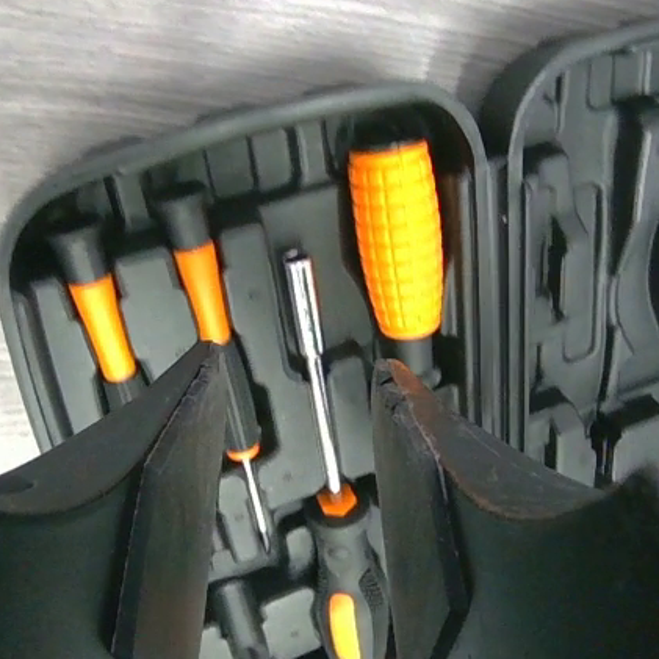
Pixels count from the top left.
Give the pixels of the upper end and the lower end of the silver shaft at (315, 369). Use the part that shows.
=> (296, 249) and (336, 494)
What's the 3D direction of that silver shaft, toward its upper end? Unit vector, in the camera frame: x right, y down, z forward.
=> [-0.12, -0.83, -0.55]
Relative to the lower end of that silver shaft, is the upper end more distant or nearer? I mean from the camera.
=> nearer
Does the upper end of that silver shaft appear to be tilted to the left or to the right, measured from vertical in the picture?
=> left
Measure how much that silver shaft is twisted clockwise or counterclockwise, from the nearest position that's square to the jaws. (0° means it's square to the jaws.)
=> 8° CCW
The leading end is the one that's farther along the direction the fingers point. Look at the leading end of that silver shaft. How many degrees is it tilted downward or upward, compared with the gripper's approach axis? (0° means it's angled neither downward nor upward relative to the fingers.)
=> 70° up
